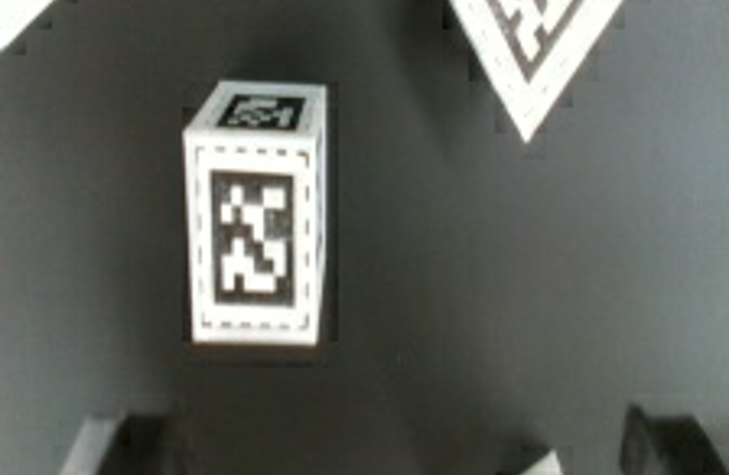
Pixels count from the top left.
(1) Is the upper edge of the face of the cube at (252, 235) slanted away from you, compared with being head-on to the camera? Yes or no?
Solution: no
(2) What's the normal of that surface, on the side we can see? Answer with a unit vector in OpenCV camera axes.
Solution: x=-0.02, y=0.36, z=-0.93
